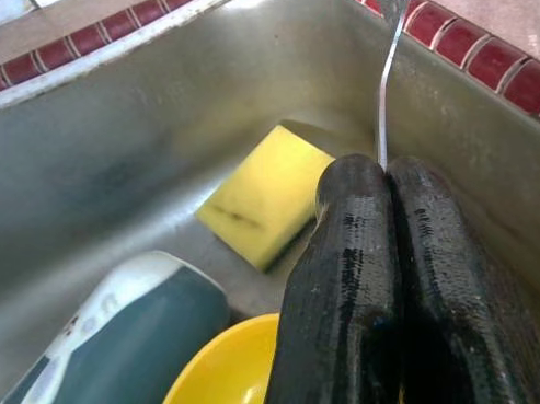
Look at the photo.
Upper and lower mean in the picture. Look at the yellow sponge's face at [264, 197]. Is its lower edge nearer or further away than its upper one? Nearer.
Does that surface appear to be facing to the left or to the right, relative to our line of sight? Left.
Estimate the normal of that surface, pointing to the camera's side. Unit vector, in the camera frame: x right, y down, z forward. x=-0.30, y=-0.36, z=-0.88
